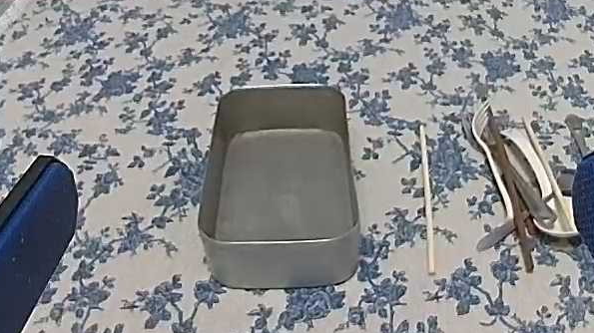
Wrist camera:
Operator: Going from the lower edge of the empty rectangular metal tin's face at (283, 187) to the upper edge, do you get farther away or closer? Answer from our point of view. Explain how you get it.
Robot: Normal (right, down, forward): x=-0.05, y=-0.75, z=-0.66
Result: farther away
